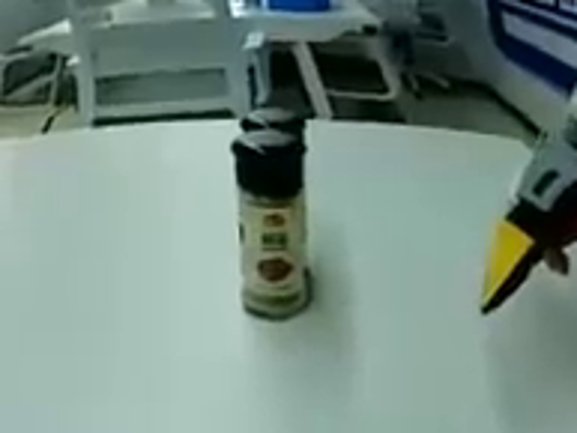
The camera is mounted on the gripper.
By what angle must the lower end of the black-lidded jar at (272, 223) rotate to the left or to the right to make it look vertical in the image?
turn it left by 2°
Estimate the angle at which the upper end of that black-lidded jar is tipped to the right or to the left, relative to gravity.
0°
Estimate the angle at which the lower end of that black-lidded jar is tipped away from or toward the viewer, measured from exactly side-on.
away by 24°
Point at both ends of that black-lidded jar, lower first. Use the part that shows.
(274, 317) and (267, 129)
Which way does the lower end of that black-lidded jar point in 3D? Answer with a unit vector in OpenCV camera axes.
(0.00, 0.92, 0.38)
